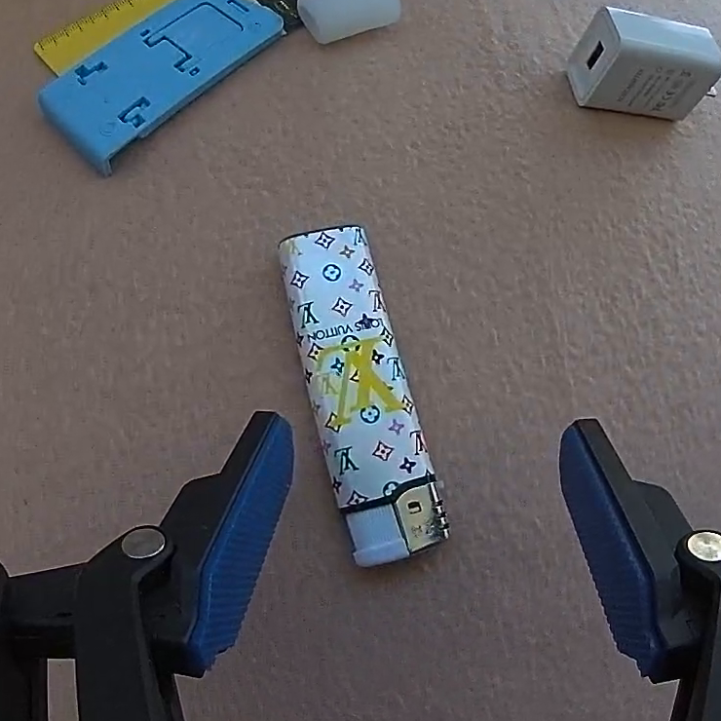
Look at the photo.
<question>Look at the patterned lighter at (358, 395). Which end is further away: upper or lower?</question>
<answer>The upper end.</answer>
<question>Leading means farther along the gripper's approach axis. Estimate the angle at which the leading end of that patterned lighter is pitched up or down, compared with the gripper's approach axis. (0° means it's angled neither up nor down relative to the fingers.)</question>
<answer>54° up.</answer>
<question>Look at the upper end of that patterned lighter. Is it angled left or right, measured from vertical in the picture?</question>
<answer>Left.</answer>
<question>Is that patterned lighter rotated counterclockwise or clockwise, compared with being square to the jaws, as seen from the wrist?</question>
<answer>Counterclockwise.</answer>
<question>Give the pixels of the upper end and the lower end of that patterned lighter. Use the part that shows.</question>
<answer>(318, 229) and (404, 560)</answer>
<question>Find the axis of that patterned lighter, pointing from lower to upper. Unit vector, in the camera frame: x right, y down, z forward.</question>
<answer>[-0.24, -0.95, 0.22]</answer>
